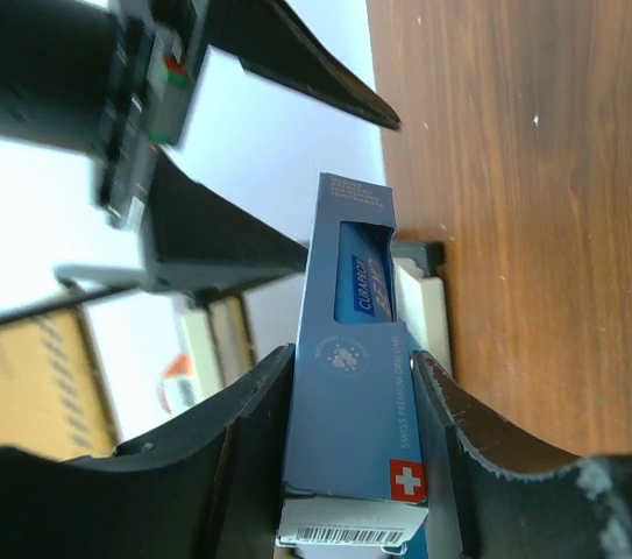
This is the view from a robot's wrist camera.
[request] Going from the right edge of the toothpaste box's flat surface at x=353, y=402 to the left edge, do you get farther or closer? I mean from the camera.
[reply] Closer
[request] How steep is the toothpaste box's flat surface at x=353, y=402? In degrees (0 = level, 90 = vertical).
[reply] 77 deg
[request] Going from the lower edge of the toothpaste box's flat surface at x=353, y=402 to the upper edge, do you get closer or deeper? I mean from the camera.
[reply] Deeper
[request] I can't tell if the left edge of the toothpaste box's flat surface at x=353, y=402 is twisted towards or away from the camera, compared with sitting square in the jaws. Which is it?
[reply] Towards
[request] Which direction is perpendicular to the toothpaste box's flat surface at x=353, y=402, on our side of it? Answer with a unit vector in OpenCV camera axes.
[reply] x=0.12, y=-0.75, z=-0.65
